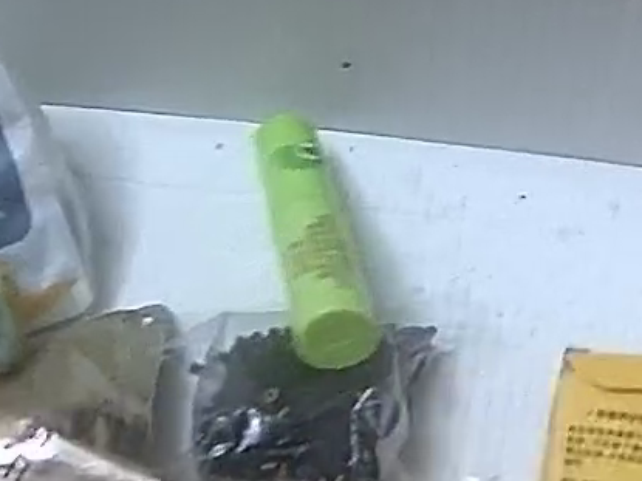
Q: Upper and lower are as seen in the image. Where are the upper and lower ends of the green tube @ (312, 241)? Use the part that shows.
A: (281, 114) and (344, 368)
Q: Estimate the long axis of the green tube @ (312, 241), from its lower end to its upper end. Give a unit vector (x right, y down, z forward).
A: [-0.16, -0.62, 0.76]
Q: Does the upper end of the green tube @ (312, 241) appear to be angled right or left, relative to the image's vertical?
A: left
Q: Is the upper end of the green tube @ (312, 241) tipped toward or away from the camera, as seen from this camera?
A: away from the camera
